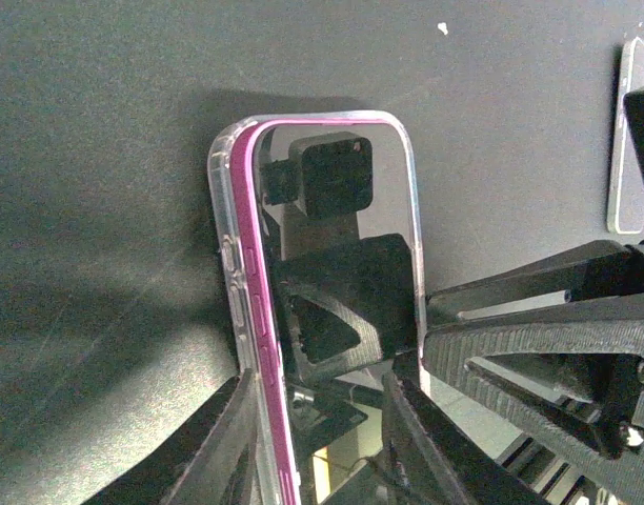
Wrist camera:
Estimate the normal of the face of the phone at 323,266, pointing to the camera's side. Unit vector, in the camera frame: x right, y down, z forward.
[0.66, 0.04, -0.75]
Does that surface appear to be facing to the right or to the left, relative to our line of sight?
To the right
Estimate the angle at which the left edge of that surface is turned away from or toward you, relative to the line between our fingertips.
42° toward me
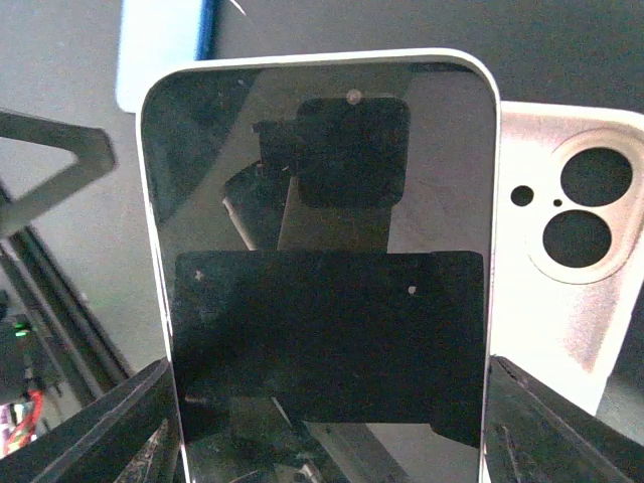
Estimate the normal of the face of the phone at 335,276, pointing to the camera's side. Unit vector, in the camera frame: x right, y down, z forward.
[-0.08, 0.16, -0.98]
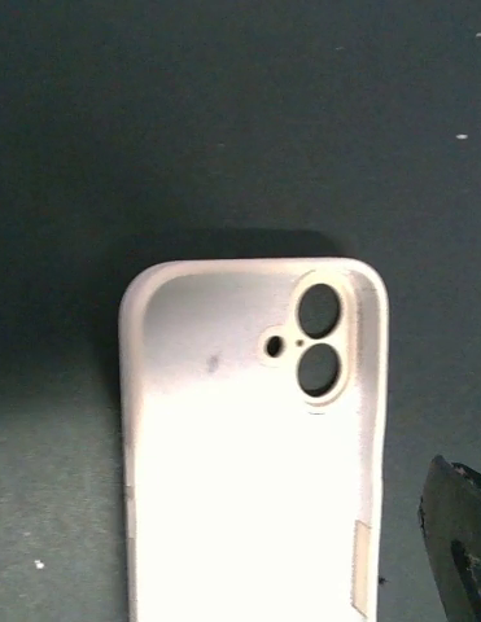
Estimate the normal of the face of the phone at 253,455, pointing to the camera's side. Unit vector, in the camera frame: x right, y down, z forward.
[0.44, 0.13, -0.89]
